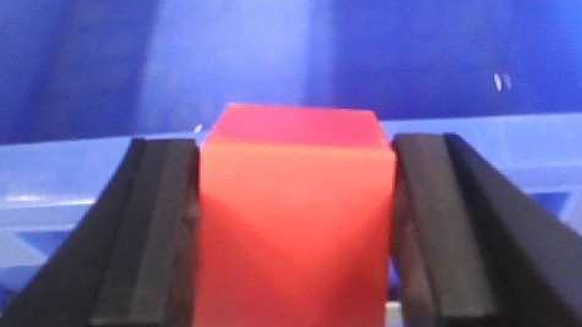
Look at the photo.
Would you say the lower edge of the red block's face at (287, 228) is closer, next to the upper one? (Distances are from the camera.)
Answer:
Nope.
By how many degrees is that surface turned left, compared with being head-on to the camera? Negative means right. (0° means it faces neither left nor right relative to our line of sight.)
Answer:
0
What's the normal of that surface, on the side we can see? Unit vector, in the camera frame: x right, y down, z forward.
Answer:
[0.00, 0.39, -0.92]
